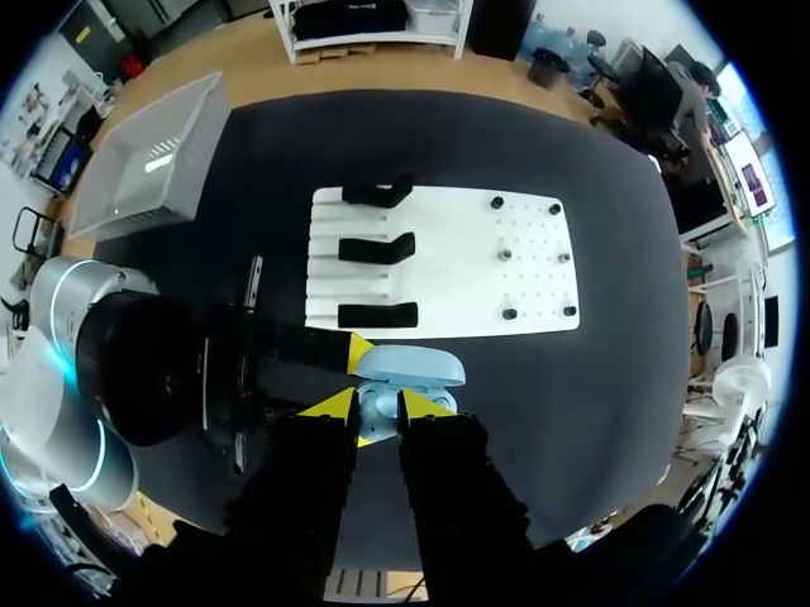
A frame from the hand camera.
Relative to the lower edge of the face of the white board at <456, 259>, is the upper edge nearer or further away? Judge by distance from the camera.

Further away

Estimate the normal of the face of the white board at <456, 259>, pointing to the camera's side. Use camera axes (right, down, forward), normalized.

x=0.07, y=-0.11, z=-0.99

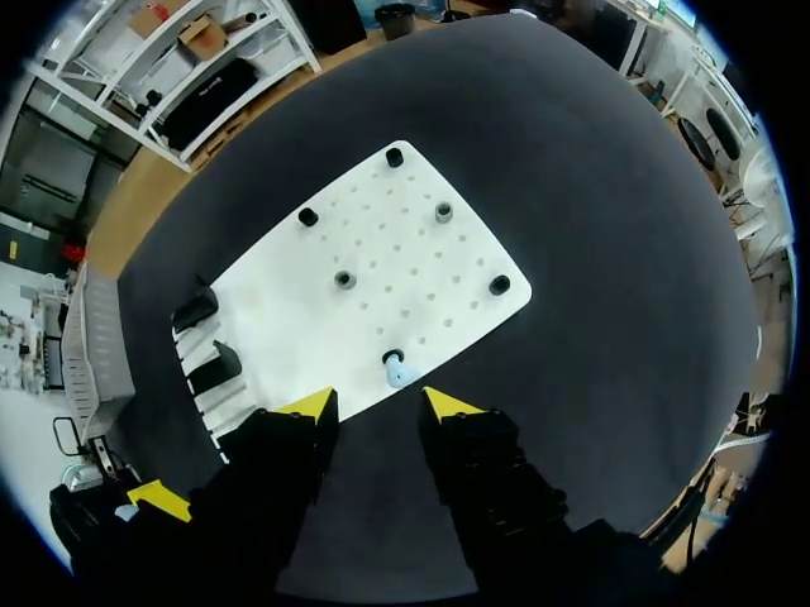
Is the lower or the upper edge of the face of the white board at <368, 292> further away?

Upper

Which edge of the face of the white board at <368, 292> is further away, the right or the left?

Left

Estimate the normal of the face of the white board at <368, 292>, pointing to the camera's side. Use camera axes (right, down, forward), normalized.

x=-0.13, y=-0.12, z=-0.98

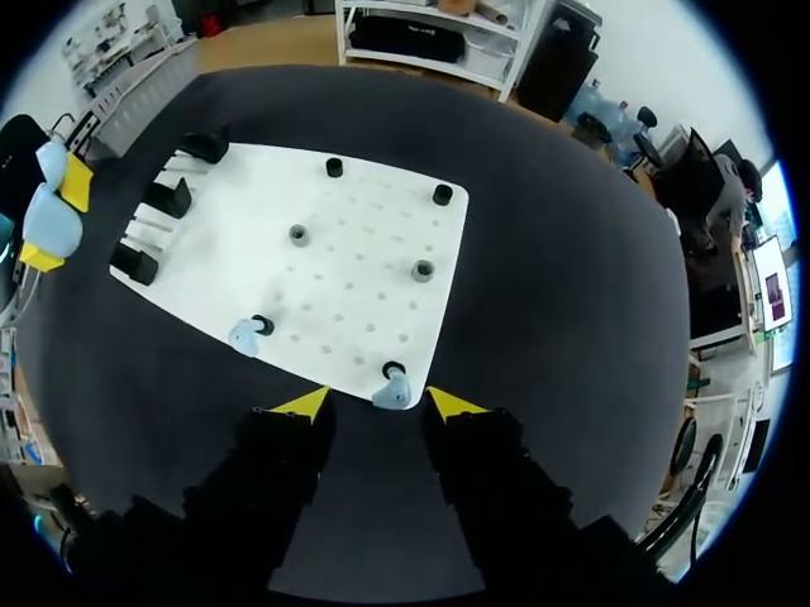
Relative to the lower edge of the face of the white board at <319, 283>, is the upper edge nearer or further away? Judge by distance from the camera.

Further away

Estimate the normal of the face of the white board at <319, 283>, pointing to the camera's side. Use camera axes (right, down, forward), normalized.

x=0.12, y=-0.23, z=-0.97

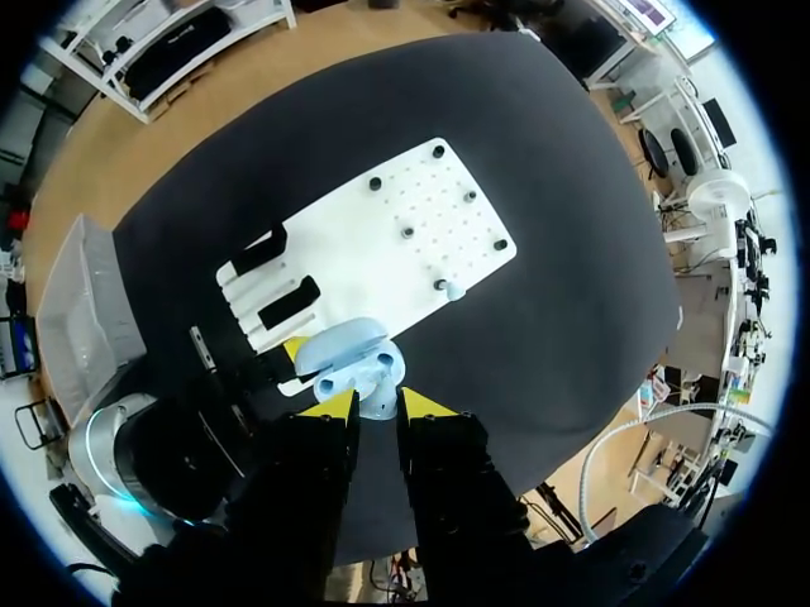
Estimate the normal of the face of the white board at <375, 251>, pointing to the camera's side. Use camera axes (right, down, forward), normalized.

x=0.12, y=0.04, z=-0.99

